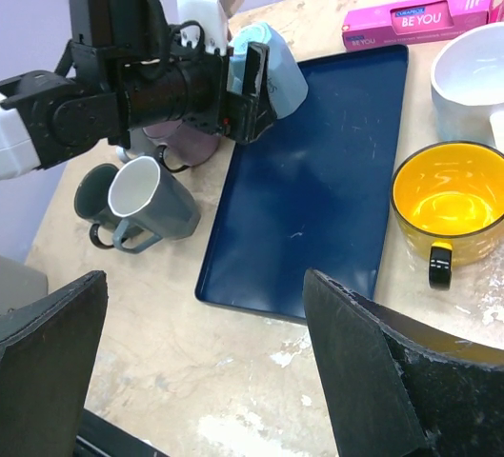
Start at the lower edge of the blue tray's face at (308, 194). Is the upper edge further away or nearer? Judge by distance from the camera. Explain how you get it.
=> Normal (right, down, forward): (-0.42, -0.39, -0.82)
Result: Further away
